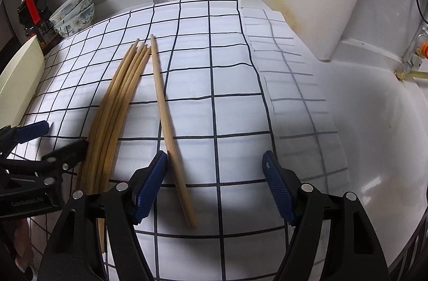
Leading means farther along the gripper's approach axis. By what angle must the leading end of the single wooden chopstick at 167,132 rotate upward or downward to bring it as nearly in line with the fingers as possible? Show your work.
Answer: Ends: upper 153,34; lower 194,226
Axis, lower to upper (right, down, forward): [-0.32, -0.87, 0.37]
Fingers: [0.00, -0.40, 0.92]
Result: turn it 44 degrees down
